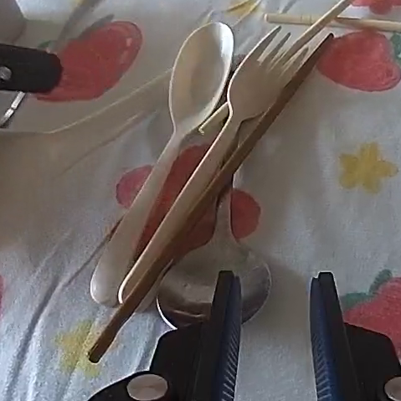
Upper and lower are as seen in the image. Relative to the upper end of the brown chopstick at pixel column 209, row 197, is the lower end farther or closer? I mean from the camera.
Closer
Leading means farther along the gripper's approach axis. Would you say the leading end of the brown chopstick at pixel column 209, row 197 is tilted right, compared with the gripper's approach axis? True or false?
True
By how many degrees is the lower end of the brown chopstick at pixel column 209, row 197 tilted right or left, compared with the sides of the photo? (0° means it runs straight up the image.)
36° left
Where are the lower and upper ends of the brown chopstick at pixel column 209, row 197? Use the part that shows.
column 91, row 361 and column 331, row 34
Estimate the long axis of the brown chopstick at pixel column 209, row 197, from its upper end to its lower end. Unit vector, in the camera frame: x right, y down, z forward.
(-0.54, 0.73, -0.43)
